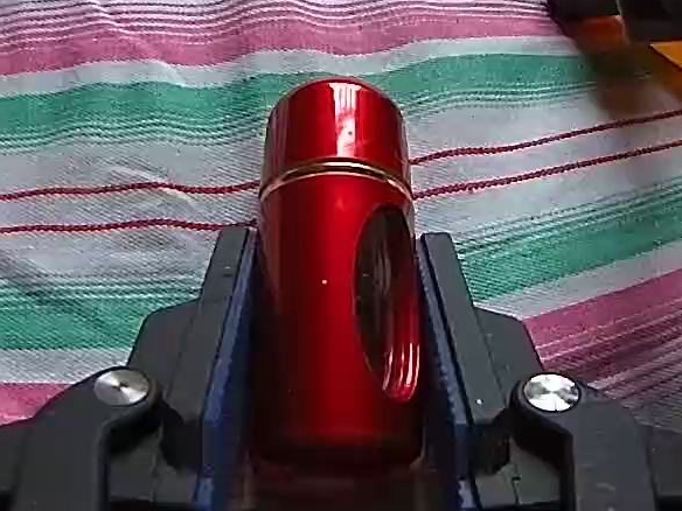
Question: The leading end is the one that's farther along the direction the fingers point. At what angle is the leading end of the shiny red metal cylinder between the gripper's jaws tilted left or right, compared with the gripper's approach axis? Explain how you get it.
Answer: Ends: upper 334,79; lower 336,475
Axis, lower to upper (right, down, forward): x=-0.01, y=-0.91, z=0.41
Fingers: x=-0.03, y=-0.51, z=0.86
Result: 0°

